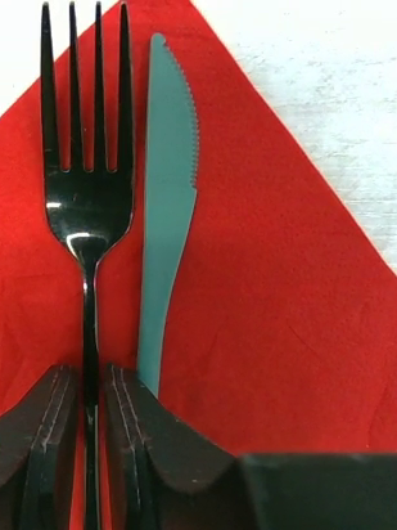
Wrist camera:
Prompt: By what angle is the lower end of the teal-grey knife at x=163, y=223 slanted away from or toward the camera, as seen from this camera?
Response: Away by 9 degrees.

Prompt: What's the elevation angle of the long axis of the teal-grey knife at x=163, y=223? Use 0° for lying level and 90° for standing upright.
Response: 0 degrees.

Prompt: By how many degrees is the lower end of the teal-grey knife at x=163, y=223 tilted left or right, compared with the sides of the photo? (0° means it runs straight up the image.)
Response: Left by 5 degrees.

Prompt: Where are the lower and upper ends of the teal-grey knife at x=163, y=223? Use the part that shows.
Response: x=148, y=393 and x=181, y=34

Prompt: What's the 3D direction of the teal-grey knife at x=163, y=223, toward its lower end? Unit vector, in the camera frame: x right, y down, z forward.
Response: [-0.10, 0.97, 0.21]

